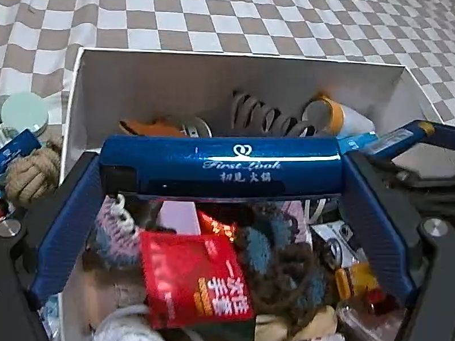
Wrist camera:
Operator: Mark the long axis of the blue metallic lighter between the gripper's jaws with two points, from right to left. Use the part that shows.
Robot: (342, 168) and (98, 163)
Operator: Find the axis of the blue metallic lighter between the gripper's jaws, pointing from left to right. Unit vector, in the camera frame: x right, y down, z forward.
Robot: (1.00, 0.02, 0.00)
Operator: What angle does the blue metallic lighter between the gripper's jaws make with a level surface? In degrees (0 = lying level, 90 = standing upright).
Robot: 14 degrees
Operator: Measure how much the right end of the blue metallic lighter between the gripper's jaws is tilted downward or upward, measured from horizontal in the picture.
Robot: down by 1 degree
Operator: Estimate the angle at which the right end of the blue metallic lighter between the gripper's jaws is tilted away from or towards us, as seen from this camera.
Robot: towards by 2 degrees
